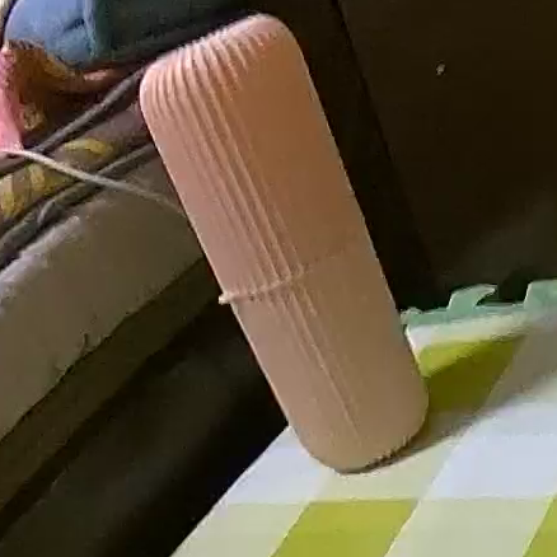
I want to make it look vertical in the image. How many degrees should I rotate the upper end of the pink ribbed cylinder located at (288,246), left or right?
Turn it right by 22°.
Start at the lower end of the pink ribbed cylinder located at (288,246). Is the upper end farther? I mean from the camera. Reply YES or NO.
NO
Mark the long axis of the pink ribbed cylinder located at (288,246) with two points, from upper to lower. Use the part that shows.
(208,35) and (377,461)
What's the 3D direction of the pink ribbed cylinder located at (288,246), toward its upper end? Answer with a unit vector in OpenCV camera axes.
[-0.39, -0.87, -0.31]
